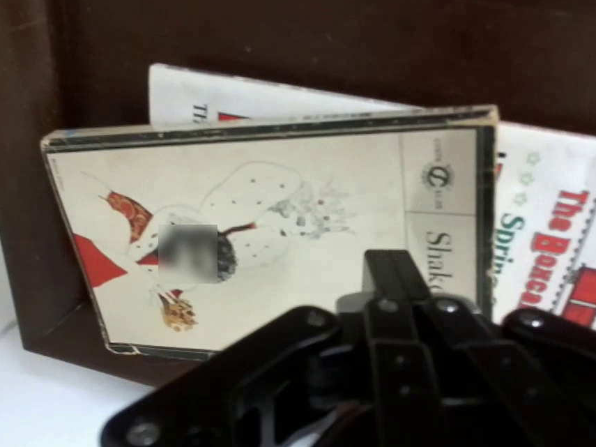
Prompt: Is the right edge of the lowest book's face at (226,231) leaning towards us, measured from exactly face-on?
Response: yes

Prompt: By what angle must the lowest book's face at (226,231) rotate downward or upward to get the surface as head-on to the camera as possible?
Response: turn it 29° up

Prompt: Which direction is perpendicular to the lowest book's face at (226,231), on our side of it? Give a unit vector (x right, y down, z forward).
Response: x=-0.23, y=0.45, z=-0.86

